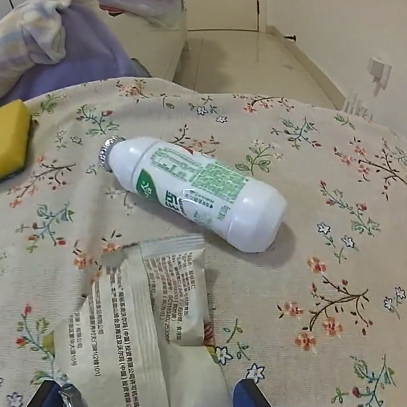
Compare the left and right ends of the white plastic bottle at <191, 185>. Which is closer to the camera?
the right end

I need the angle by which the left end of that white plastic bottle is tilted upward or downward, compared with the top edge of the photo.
upward by 26 deg

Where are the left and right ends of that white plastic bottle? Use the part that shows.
<101, 147> and <277, 233>

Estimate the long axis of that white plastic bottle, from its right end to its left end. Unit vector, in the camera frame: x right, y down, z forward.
(-0.84, -0.45, 0.31)

